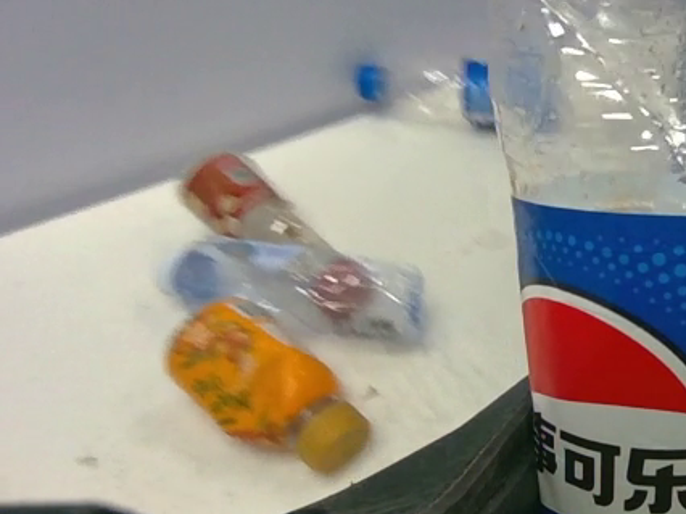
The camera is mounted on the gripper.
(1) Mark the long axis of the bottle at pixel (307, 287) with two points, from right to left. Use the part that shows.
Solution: (426, 313) and (168, 256)
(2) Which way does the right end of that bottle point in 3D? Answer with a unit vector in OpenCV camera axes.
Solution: [0.90, 0.21, -0.38]
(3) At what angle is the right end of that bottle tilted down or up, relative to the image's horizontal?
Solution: down by 12°
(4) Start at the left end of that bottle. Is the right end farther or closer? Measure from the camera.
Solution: closer
